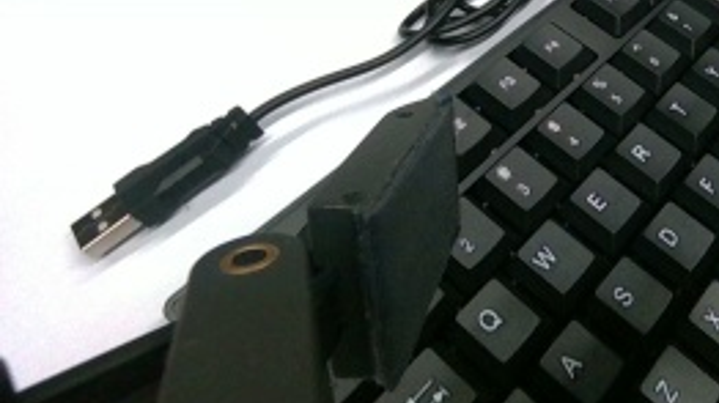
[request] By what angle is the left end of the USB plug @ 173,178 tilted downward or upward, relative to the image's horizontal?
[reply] 36 deg down.
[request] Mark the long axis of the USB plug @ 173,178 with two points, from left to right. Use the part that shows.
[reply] 78,246 and 253,121
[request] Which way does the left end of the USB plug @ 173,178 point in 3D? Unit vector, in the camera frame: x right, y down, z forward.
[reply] x=-0.74, y=0.66, z=-0.10
